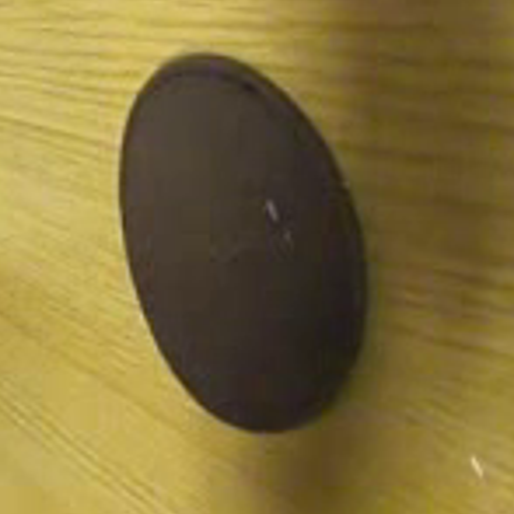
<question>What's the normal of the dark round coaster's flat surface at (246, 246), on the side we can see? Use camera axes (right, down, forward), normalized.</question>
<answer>(-0.76, 0.29, -0.59)</answer>
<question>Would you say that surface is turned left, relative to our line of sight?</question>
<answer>Yes</answer>
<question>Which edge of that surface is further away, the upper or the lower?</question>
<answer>Lower</answer>
